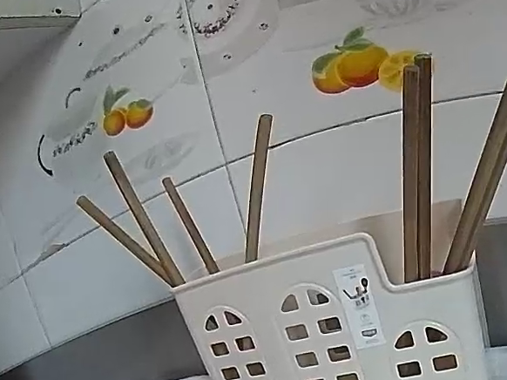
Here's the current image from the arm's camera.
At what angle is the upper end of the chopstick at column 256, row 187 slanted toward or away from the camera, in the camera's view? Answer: toward the camera by 16 degrees
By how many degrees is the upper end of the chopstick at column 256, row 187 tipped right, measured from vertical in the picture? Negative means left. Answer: 6
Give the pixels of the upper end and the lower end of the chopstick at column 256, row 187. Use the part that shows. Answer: column 266, row 113 and column 250, row 261
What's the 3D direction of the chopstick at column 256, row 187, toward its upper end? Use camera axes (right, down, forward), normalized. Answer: (0.05, -0.96, -0.28)
